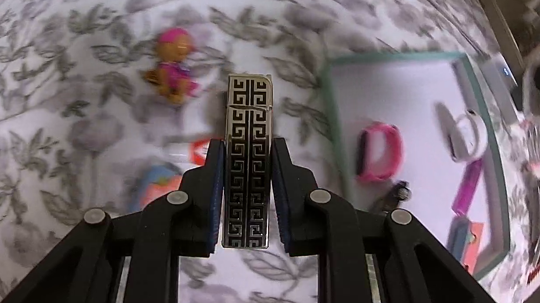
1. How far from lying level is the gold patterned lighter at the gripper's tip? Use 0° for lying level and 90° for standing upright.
14 degrees
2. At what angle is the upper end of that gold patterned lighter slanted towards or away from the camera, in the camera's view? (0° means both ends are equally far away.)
towards by 5 degrees
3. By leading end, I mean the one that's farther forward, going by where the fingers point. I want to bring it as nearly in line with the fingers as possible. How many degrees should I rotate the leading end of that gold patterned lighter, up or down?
turn it down by 62 degrees
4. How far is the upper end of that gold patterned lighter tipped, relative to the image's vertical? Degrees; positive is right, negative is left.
2
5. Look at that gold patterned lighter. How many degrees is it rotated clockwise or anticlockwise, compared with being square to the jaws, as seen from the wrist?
clockwise by 2 degrees
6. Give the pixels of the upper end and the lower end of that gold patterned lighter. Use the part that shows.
(251, 74) and (244, 248)
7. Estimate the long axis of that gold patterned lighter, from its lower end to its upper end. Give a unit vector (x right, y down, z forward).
(0.03, -1.00, -0.04)
